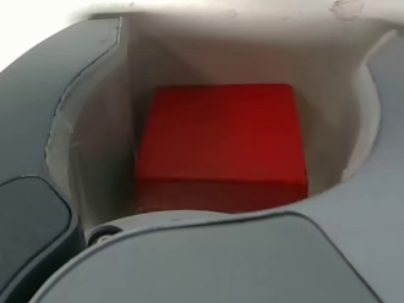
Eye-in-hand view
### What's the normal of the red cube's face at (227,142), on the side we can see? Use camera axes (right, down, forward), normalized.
[-0.04, -0.71, -0.71]

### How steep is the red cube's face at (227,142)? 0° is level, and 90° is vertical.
86 deg

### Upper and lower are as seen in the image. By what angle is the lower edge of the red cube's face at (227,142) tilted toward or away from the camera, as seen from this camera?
toward by 46 deg

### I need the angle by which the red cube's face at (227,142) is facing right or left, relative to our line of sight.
left by 1 deg

